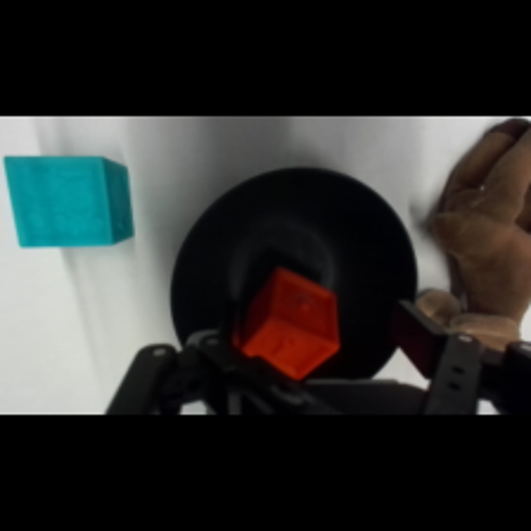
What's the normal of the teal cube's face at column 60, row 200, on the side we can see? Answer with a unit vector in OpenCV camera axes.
[0.18, 0.19, -0.97]
